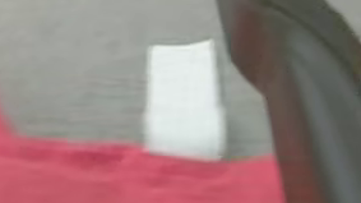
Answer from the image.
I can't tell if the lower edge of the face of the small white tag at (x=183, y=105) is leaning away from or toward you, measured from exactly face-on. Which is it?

toward me

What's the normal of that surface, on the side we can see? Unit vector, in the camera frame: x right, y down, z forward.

(-0.01, -0.67, -0.74)

